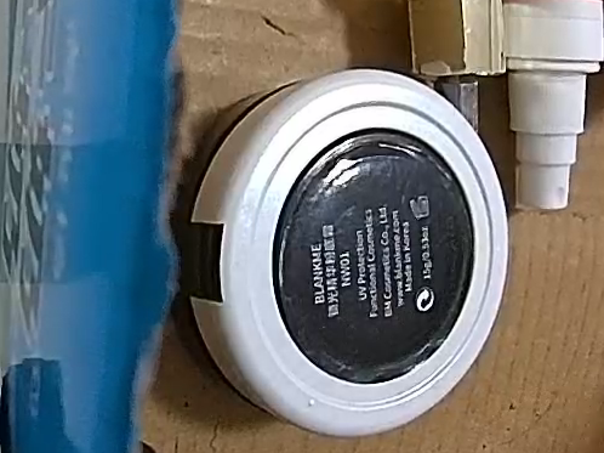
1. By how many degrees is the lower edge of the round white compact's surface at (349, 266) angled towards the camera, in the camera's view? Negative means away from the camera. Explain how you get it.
Normal (right, down, forward): (0.48, 0.06, -0.87)
Result: -7
